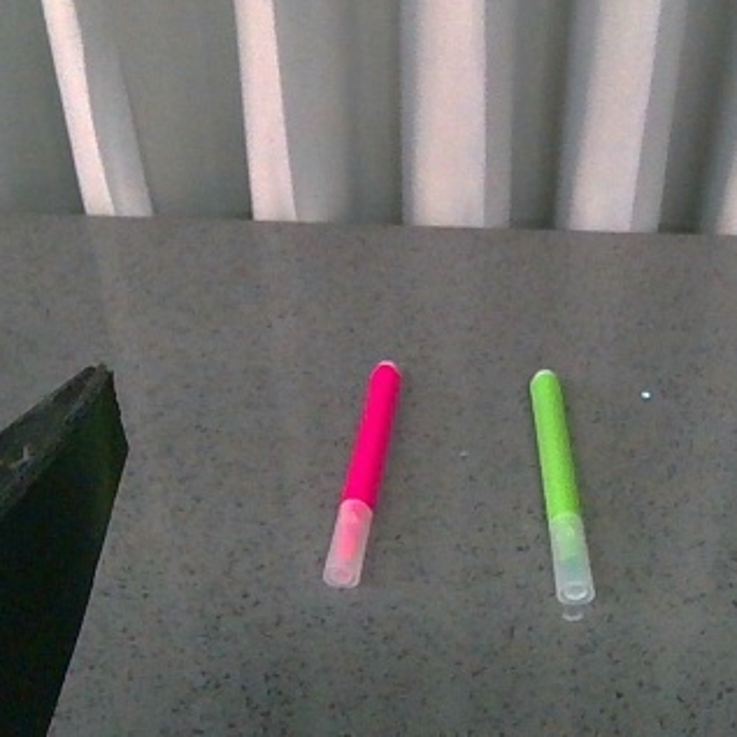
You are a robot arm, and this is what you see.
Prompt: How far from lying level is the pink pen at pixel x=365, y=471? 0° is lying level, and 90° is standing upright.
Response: 1°

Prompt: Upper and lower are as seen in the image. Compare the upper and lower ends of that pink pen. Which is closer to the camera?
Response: The lower end

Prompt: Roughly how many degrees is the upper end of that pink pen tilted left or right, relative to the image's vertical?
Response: 13° right

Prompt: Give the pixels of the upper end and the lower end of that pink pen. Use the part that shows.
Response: x=390, y=362 and x=338, y=588

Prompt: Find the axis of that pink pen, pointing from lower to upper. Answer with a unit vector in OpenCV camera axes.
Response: [0.17, -0.64, 0.75]

